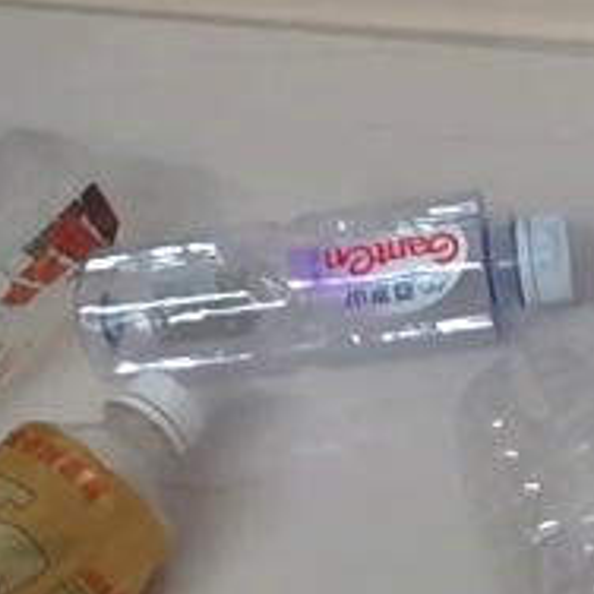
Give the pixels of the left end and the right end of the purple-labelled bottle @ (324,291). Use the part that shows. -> (79,320) and (570,261)
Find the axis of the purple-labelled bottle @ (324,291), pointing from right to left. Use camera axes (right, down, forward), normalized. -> x=-0.95, y=0.12, z=0.28
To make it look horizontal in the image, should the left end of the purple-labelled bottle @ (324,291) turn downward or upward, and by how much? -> Turn it 7 degrees up
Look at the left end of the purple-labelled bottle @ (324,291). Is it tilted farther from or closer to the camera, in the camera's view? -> Farther
